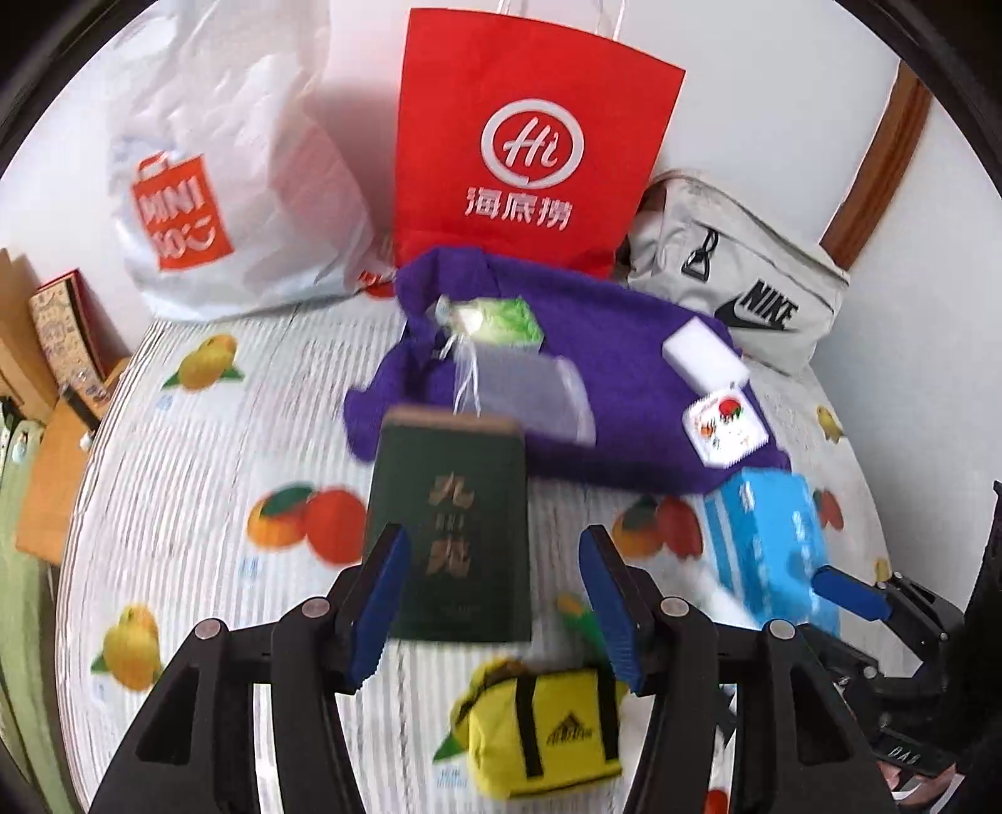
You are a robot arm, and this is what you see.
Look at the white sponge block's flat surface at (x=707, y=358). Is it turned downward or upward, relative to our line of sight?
up

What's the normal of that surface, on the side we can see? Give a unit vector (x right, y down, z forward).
x=-0.38, y=-0.30, z=-0.87

